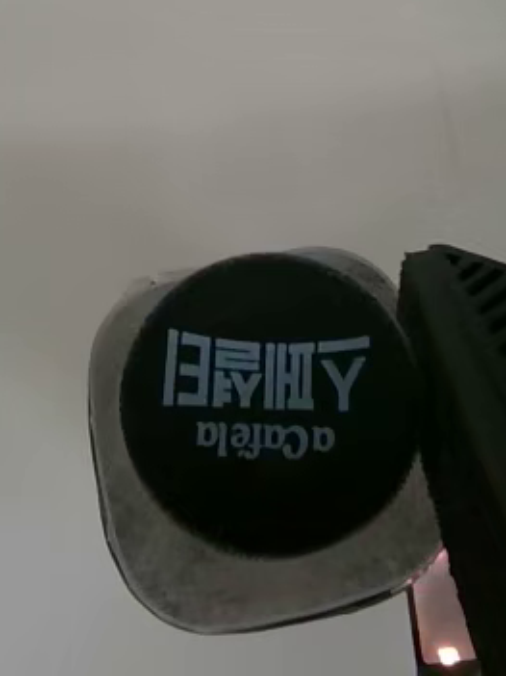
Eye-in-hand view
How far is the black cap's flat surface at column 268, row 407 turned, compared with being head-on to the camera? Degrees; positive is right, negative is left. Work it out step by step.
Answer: Normal (right, down, forward): (-0.01, -0.18, -0.98)
Result: 1
